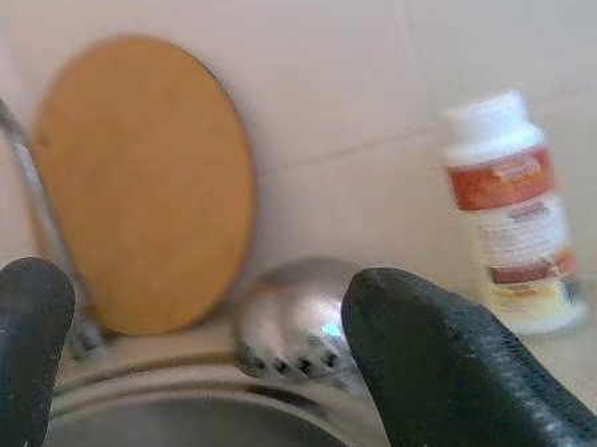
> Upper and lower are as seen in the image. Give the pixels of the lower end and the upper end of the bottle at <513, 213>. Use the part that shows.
<540, 333> and <488, 98>
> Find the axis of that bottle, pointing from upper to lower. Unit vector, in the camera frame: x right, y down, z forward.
(0.25, 0.96, 0.16)
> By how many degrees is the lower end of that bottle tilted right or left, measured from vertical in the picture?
Right by 12 degrees.
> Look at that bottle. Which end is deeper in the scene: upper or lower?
The lower end.
